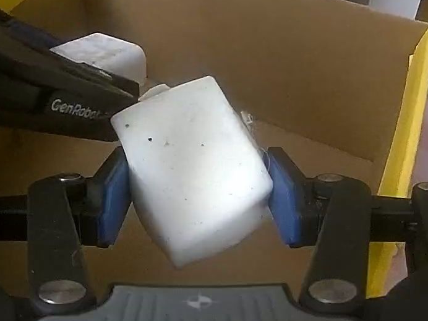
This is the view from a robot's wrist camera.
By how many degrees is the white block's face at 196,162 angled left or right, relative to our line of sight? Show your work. Normal (right, down, forward): x=0.04, y=-0.44, z=-0.90
Result: 1° right
